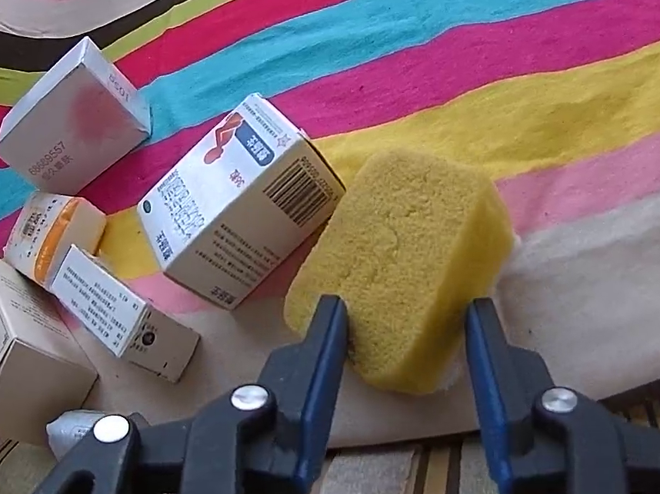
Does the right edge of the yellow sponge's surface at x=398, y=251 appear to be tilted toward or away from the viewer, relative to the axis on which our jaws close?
toward
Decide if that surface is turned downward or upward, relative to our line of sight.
up
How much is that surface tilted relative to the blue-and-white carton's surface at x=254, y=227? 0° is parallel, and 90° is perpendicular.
89°
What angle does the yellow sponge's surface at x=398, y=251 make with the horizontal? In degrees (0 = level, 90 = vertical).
5°
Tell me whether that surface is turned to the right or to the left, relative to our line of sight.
left
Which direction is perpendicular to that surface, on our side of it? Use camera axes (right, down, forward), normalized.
(-0.49, -0.41, -0.77)
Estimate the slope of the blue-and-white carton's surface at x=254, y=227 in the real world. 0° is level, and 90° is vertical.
88°
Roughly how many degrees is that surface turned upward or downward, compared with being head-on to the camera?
down by 38°
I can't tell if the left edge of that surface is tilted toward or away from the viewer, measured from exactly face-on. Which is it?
toward
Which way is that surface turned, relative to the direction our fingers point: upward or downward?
down
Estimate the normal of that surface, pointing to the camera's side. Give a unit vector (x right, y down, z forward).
(0.52, 0.59, -0.62)
